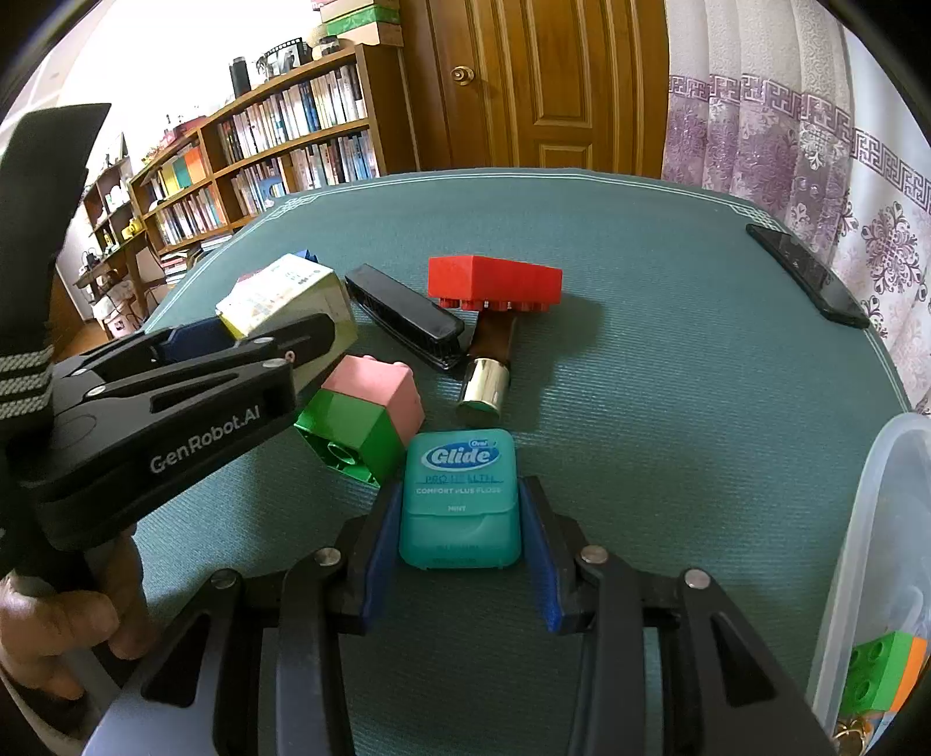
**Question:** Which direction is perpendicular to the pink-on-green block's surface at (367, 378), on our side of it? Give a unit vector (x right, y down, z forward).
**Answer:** x=-0.08, y=-0.67, z=-0.73

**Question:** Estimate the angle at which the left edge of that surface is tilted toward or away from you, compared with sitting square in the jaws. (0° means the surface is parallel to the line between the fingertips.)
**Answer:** away from me by 5 degrees

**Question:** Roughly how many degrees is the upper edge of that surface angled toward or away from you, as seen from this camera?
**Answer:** away from me by 44 degrees

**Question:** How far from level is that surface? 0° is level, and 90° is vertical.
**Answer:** 2 degrees

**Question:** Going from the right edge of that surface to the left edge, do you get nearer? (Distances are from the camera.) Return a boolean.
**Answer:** false

